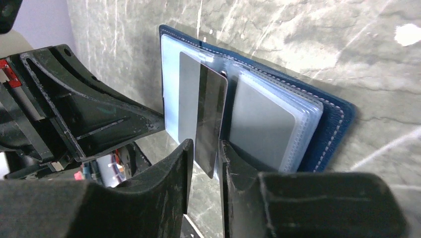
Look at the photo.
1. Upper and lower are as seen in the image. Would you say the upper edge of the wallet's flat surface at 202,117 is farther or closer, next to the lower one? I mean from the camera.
Closer.
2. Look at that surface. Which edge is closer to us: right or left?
The right edge.
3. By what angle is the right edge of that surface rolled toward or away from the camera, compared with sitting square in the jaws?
49 degrees toward the camera.
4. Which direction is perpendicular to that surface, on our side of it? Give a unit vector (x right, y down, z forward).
x=-0.77, y=0.27, z=-0.57
